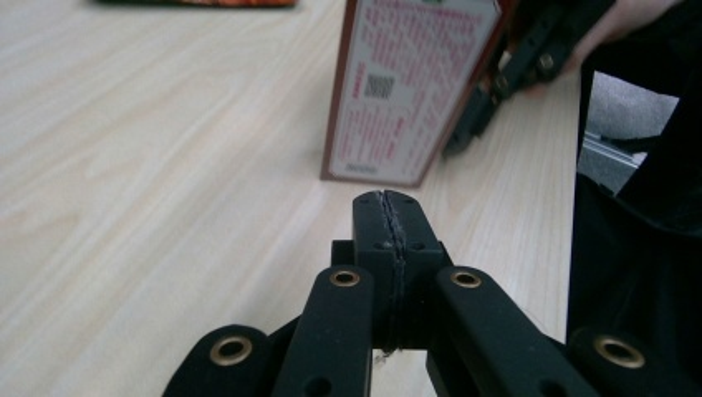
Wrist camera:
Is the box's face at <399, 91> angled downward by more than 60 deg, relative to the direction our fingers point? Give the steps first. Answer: Normal (right, down, forward): [0.03, 0.81, -0.59]
Fingers: [0.00, -0.30, 0.95]
Result: No
